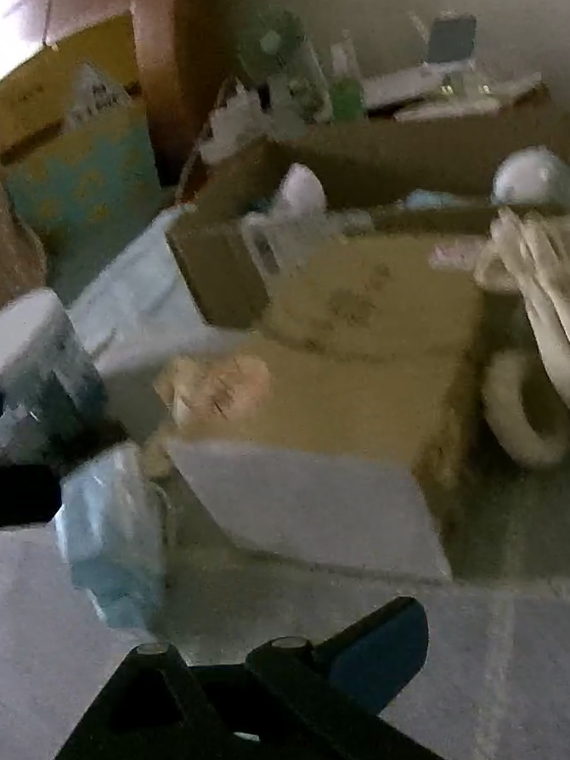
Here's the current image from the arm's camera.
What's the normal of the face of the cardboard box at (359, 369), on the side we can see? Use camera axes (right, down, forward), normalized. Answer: (-0.33, -0.74, -0.58)
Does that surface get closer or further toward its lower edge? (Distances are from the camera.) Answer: Closer.
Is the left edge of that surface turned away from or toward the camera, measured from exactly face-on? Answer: Away.
